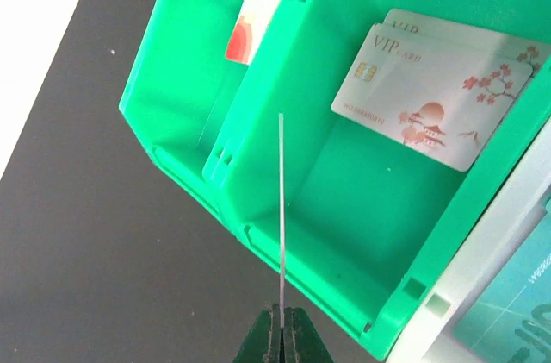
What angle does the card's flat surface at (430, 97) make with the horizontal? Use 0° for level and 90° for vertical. 2 degrees.
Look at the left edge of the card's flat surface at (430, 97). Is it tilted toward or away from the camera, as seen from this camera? Away.
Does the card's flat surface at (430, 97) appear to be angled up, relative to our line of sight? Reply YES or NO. YES
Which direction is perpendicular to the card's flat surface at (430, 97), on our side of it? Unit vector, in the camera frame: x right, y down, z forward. (-0.59, -0.07, -0.81)
